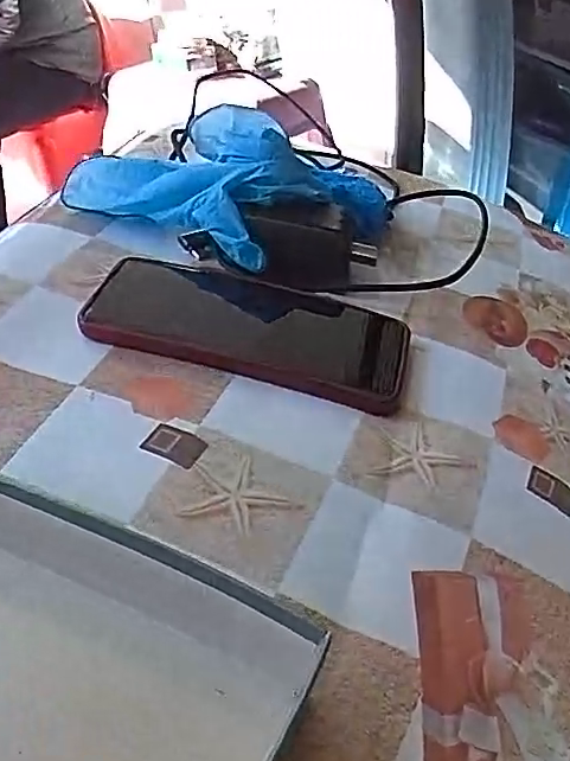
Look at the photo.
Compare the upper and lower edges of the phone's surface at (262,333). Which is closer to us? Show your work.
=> Normal (right, down, forward): (0.11, -0.78, -0.62)
Result: lower
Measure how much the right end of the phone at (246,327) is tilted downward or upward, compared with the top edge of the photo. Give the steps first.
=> Ends: right (405,379); left (82,289)
Result: 16 degrees down
